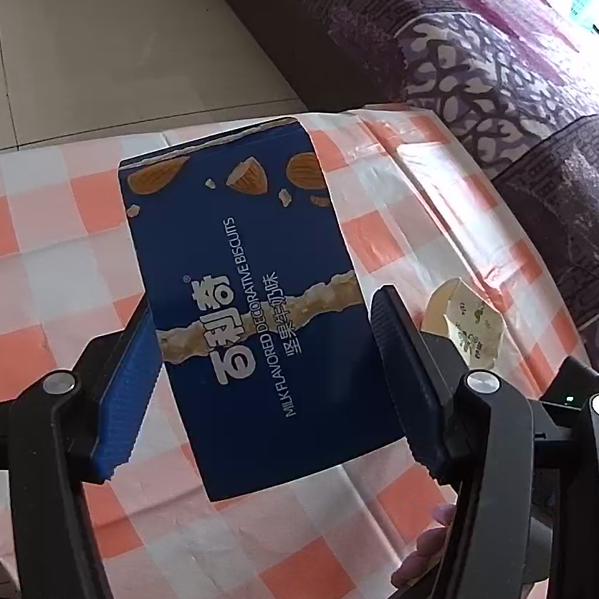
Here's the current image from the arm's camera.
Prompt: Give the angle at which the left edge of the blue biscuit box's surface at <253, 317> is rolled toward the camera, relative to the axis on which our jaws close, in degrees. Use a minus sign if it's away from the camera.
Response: 1

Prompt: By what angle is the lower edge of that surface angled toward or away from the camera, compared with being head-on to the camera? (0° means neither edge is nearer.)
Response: 0°

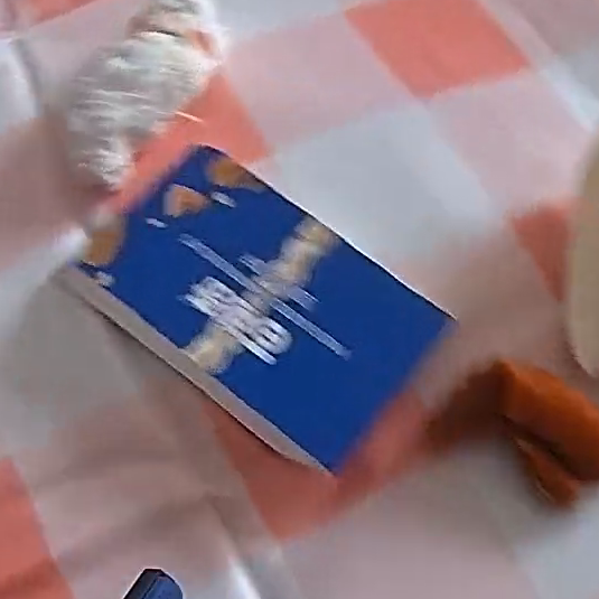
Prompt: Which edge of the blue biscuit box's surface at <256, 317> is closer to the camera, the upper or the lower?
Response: lower

